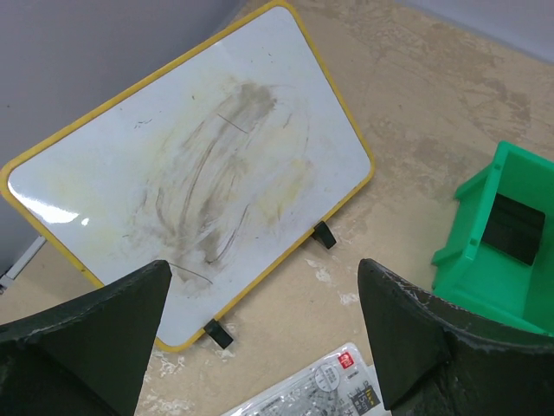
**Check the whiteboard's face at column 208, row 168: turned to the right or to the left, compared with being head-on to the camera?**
right

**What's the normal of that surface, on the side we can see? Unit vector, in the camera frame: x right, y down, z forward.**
x=0.43, y=0.10, z=-0.90

